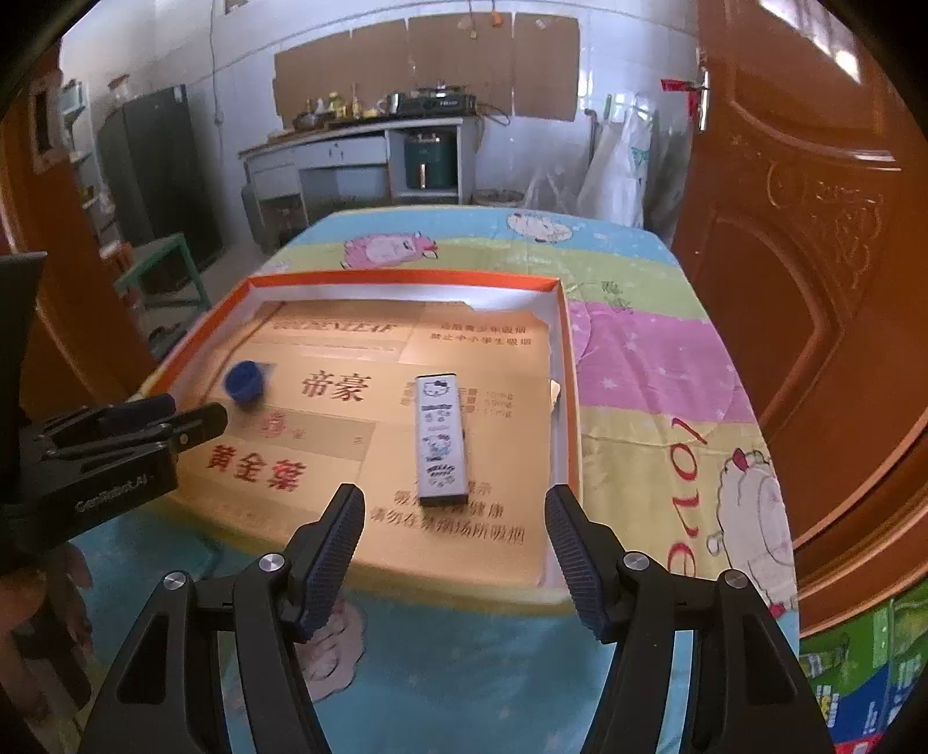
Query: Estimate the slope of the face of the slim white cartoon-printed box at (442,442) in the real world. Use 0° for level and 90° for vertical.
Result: 6°.
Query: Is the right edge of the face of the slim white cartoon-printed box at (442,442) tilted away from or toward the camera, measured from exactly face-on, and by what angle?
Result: 7° toward the camera.
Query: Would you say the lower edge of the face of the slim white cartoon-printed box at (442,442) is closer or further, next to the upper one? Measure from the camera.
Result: Closer.
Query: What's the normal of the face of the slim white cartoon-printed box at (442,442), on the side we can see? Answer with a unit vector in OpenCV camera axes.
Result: (-0.05, -0.65, -0.76)
